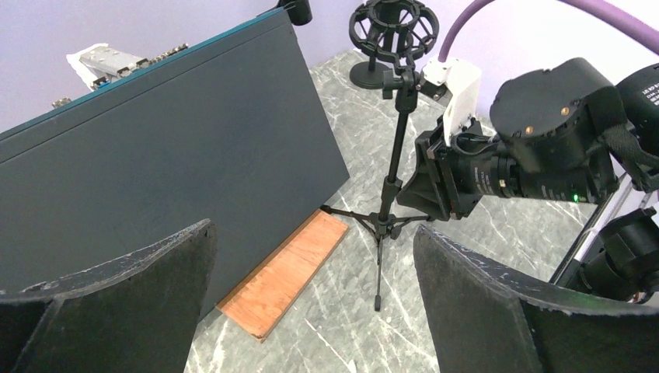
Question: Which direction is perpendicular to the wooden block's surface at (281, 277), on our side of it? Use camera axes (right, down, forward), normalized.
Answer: x=0.02, y=-0.64, z=-0.77

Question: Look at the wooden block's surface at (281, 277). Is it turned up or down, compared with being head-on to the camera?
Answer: up

